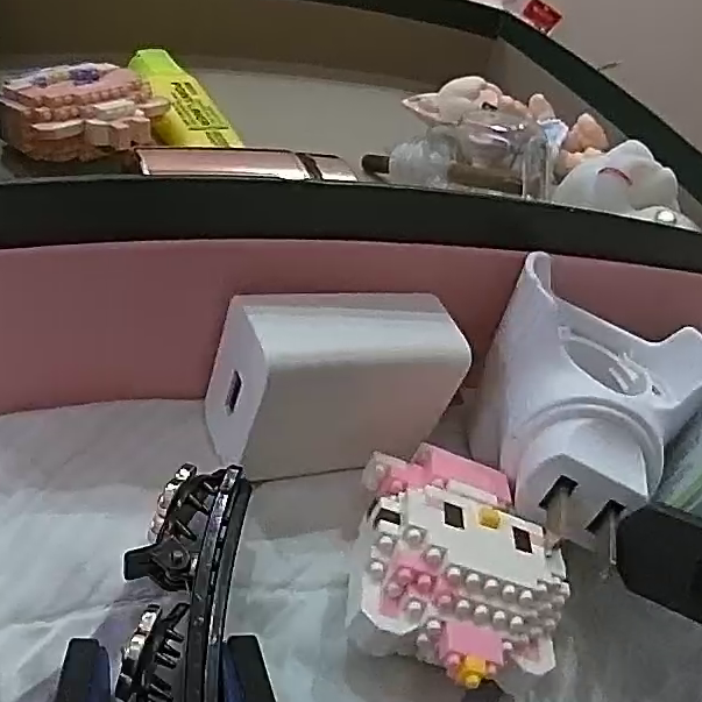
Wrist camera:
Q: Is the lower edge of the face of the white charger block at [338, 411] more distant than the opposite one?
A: yes
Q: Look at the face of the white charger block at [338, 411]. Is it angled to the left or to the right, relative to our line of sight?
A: right
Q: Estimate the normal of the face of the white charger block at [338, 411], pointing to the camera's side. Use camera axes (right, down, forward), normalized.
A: (0.37, 0.60, -0.71)
